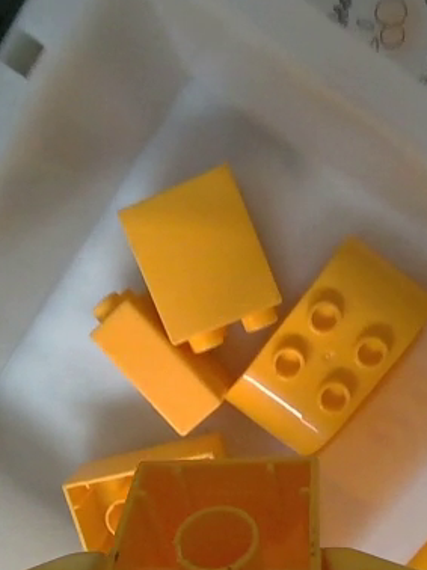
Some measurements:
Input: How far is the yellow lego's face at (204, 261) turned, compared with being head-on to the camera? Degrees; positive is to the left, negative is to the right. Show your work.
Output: Normal (right, down, forward): (-0.09, 0.04, -1.00)
Result: 6
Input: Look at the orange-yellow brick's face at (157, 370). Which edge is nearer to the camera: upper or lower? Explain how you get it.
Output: Normal (right, down, forward): (-0.08, 0.11, -0.99)
Result: The upper edge
